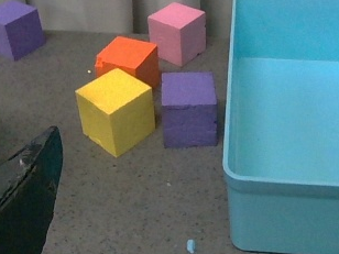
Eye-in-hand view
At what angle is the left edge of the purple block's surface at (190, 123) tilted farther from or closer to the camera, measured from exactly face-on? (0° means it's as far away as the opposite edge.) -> Closer by 4°.
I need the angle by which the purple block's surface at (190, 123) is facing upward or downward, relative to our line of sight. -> Down by 42°.
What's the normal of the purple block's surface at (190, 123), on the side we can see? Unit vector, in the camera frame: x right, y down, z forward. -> x=0.01, y=0.68, z=-0.74
